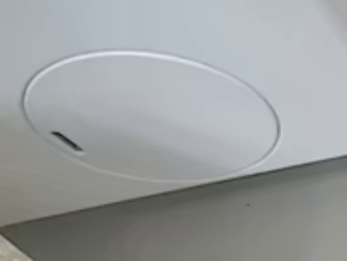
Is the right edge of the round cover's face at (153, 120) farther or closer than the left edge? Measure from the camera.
Closer

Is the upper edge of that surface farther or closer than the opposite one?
Closer

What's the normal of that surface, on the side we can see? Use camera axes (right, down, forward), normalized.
x=-0.13, y=0.82, z=-0.56

